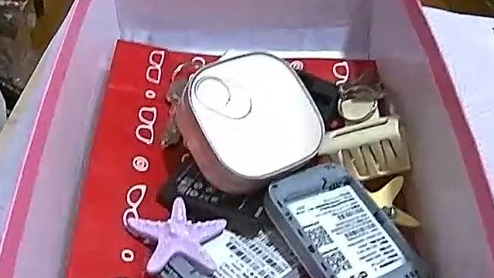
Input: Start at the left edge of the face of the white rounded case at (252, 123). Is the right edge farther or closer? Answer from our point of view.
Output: Farther
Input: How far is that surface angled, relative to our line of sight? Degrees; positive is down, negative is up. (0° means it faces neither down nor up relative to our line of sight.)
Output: -28
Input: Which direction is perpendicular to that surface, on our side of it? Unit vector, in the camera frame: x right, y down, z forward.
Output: (0.32, -0.42, -0.85)
